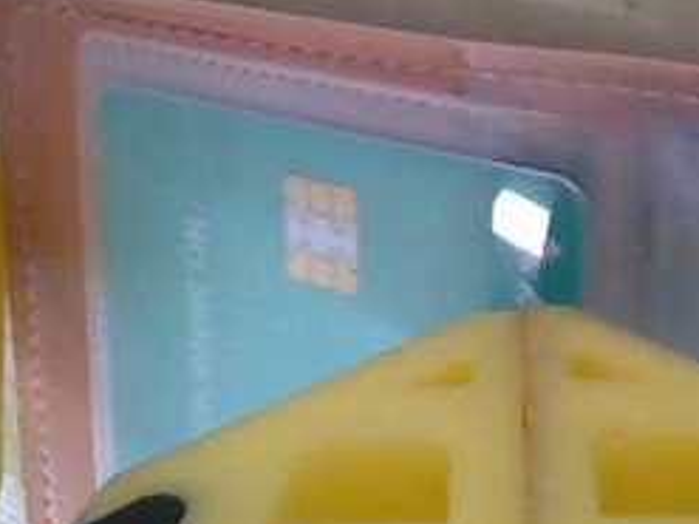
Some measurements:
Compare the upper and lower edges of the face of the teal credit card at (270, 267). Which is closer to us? Upper.
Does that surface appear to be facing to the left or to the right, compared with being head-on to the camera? Left.
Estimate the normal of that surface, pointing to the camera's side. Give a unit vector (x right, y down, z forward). (-0.51, 0.40, -0.76)
